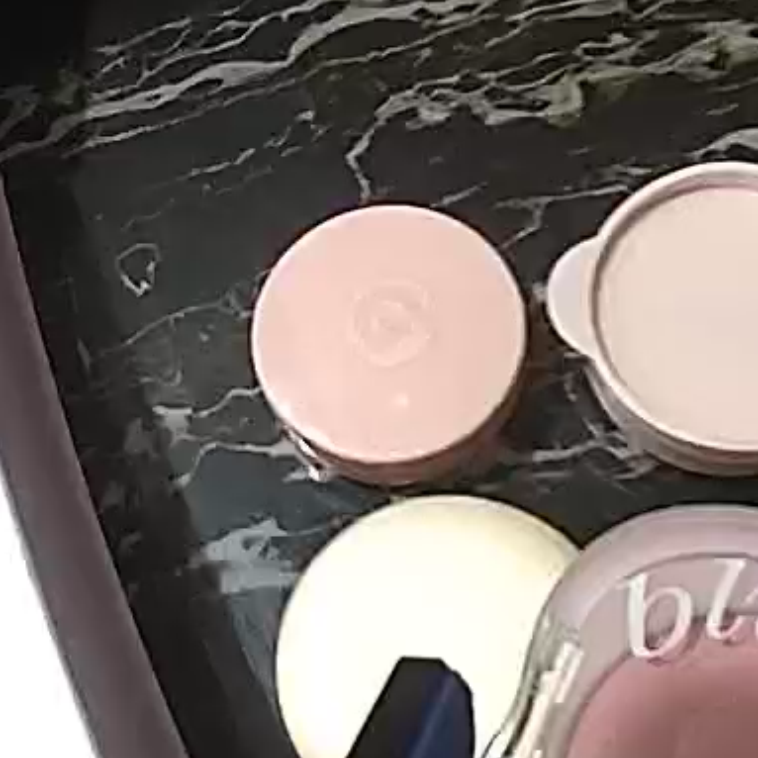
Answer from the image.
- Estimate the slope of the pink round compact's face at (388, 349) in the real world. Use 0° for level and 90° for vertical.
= 1°
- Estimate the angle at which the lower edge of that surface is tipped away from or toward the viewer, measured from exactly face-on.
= 21° toward the viewer
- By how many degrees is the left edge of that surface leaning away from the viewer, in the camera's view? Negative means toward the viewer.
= 5
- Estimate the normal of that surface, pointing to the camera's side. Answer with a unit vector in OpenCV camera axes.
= x=-0.09, y=-0.34, z=-0.94
